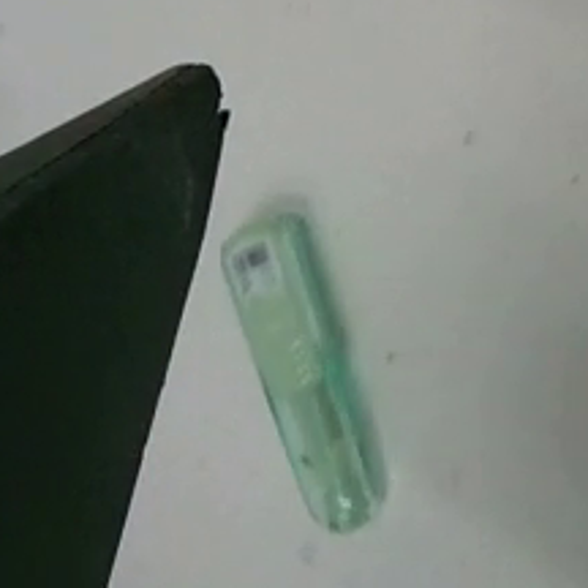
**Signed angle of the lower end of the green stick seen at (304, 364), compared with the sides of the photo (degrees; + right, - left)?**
19

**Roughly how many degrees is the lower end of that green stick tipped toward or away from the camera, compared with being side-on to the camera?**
1 degree toward the camera

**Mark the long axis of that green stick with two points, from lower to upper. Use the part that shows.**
(360, 526) and (251, 212)

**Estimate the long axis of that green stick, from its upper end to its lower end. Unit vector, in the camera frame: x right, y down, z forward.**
(0.36, 0.93, -0.07)

